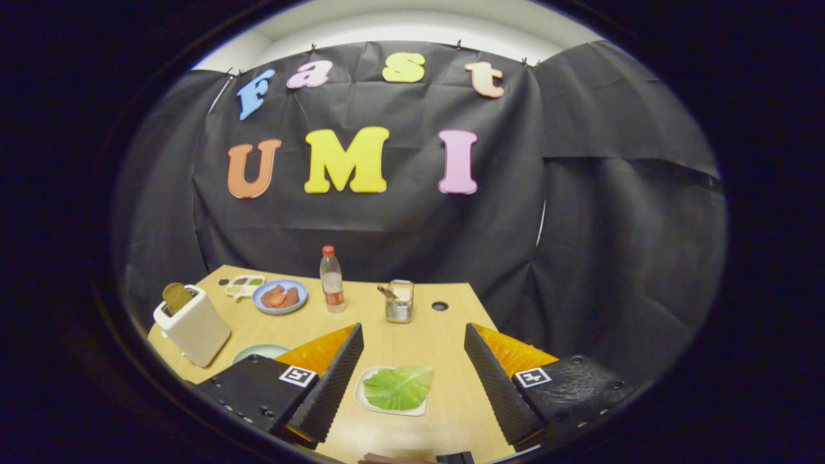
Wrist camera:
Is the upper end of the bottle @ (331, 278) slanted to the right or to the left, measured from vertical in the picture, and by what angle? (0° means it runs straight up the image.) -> 7 degrees to the left.
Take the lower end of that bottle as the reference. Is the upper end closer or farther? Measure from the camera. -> Closer.
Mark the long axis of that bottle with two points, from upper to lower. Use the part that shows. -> (328, 245) and (336, 311)
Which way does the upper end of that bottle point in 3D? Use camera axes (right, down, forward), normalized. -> (0.04, -0.99, -0.17)
